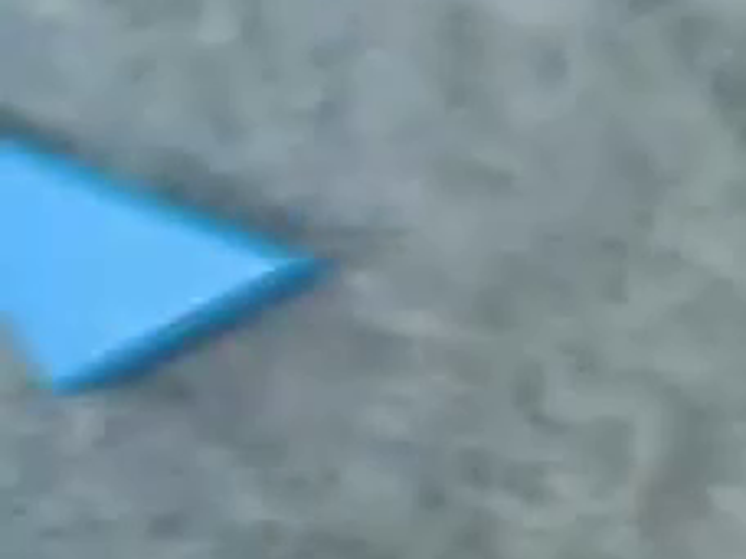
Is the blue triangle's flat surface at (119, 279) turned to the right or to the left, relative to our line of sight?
left
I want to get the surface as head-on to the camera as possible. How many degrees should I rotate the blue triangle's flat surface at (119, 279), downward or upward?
turn it up by 5°
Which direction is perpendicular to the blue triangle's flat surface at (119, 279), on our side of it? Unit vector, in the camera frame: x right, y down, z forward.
x=-0.41, y=0.05, z=-0.91
